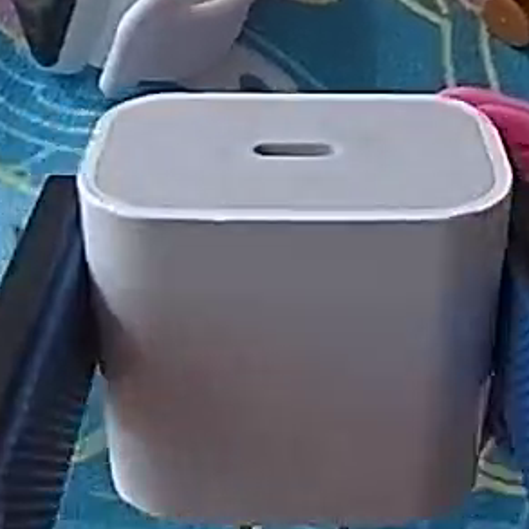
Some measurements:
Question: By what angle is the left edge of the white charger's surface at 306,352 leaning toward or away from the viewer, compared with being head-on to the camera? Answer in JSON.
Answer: {"direction": "away", "degrees": 1}

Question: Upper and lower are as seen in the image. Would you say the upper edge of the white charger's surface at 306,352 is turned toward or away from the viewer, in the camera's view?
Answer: Toward

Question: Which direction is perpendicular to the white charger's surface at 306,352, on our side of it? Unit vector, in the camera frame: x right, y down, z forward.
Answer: (-0.05, 0.56, -0.83)

